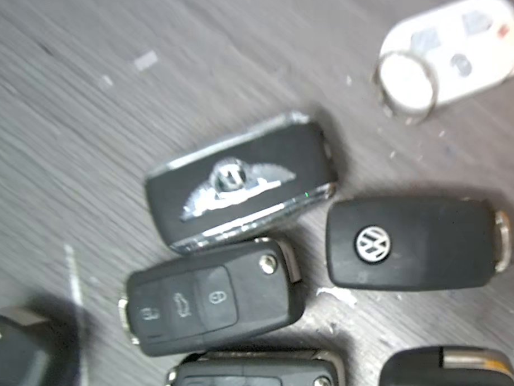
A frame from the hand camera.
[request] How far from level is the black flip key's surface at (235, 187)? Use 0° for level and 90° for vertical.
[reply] 0°
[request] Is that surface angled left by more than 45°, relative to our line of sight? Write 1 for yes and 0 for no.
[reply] 0
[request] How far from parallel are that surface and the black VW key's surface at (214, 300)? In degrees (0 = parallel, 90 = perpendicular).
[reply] 2°
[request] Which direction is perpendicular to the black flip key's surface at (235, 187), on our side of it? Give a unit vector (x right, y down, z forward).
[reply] [-0.46, 0.00, -0.89]
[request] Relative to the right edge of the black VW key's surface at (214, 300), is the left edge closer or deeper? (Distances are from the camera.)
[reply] deeper
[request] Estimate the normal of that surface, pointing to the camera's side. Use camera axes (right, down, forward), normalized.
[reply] [-0.49, -0.01, -0.87]
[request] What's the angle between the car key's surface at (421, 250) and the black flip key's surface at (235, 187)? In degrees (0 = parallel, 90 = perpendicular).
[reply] 2°
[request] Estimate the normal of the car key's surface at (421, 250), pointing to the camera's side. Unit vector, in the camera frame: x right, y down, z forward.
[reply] [-0.43, 0.02, -0.90]
